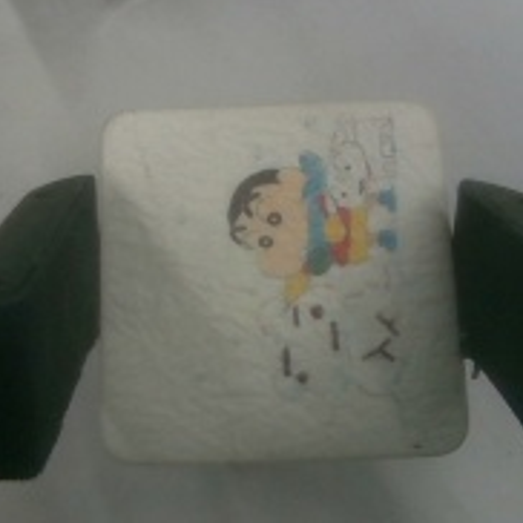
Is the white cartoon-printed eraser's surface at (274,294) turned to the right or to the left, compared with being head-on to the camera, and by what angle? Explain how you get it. Normal (right, down, forward): (0.06, -0.05, -1.00)
Result: 5° right
